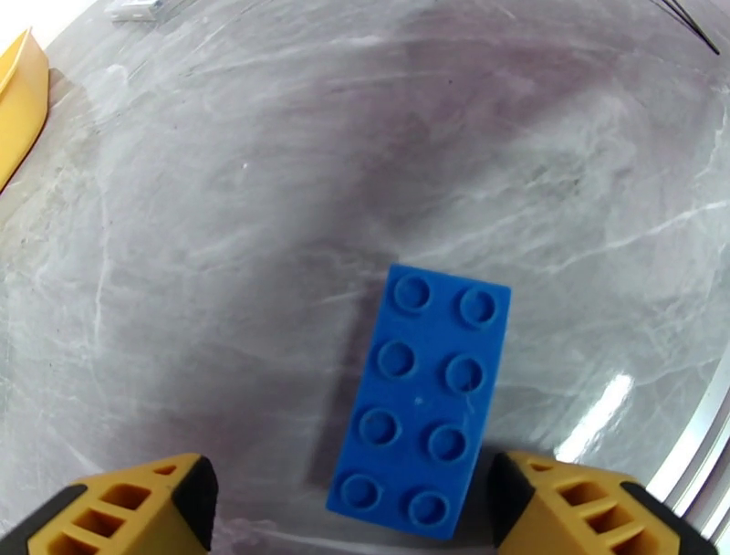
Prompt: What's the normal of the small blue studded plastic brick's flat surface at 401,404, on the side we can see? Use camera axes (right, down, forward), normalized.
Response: x=-0.18, y=-0.36, z=-0.91

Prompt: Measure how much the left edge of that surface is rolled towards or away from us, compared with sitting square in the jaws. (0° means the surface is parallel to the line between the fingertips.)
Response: 13 deg away from us.

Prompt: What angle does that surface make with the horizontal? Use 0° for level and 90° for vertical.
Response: 3 deg.

